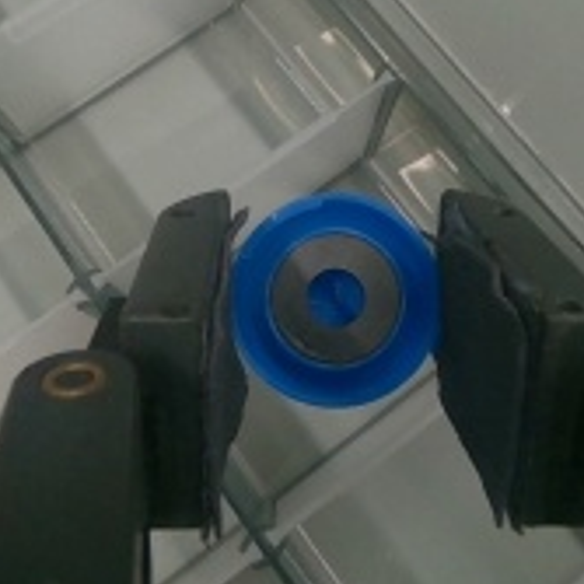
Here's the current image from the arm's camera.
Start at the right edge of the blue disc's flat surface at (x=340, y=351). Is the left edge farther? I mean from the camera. no
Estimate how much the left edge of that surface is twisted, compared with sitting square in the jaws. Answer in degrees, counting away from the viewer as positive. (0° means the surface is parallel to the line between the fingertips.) -6
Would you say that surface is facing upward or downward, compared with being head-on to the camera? down
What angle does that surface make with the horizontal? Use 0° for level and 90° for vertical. 15°
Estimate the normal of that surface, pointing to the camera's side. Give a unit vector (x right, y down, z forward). x=0.15, y=0.07, z=-0.99
